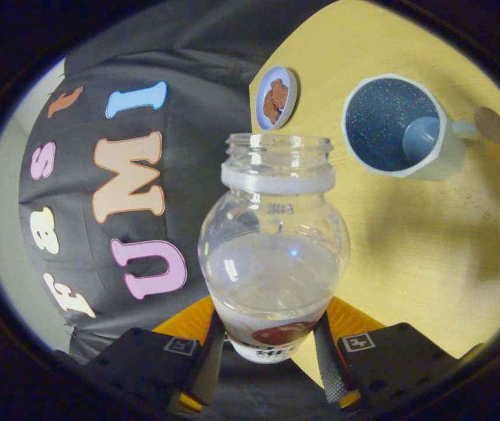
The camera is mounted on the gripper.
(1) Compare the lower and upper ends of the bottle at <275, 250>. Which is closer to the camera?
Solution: the upper end
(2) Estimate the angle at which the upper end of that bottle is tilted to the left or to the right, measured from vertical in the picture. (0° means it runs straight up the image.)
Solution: 5 degrees to the right
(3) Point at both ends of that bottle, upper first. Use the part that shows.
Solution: <284, 134> and <263, 363>
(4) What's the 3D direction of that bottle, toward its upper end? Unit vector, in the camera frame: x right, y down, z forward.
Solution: [0.05, -0.99, -0.12]
